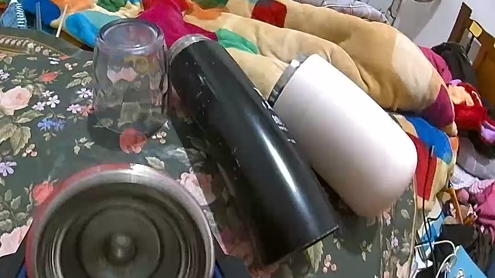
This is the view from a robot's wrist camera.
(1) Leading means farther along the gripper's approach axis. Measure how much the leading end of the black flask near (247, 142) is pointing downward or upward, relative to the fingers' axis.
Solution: Upward by 40 deg.
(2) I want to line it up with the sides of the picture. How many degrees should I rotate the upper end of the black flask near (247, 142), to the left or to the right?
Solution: Turn it to the right by 31 deg.
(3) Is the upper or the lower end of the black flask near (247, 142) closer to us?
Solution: The lower end.
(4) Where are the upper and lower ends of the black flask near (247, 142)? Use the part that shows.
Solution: (178, 41) and (303, 251)
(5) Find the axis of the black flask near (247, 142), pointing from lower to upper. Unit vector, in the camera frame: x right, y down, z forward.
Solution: [-0.48, -0.76, 0.45]
